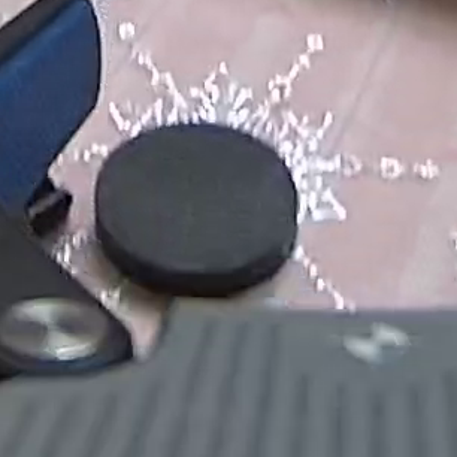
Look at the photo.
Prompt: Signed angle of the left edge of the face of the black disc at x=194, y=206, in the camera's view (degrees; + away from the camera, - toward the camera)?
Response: -1

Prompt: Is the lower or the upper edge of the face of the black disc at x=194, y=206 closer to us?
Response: The lower edge.

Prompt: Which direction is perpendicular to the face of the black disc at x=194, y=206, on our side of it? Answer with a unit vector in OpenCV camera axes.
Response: (0.03, -0.61, -0.79)

